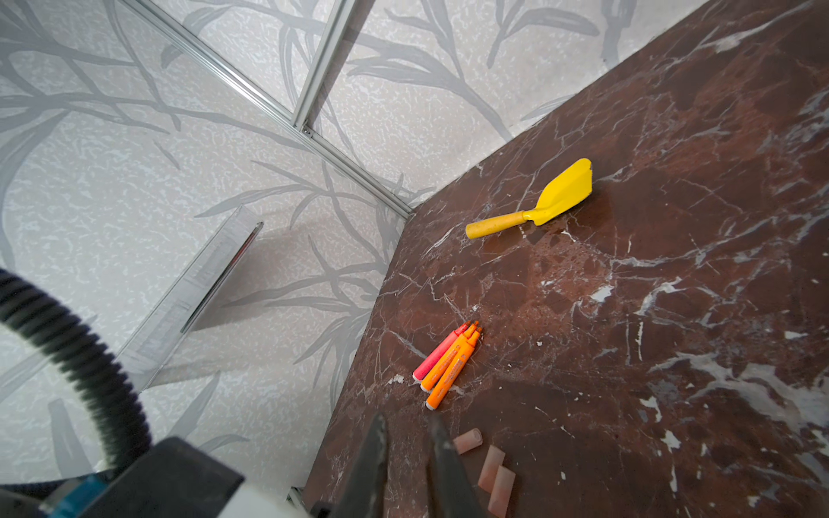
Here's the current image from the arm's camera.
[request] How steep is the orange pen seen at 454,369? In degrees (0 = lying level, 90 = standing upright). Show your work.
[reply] Ends: upper 478,331; lower 429,409
Axis, lower to upper (right, down, forward): (0.56, -0.83, 0.00)
Up: (-0.76, -0.51, -0.40)
Result: 0 degrees
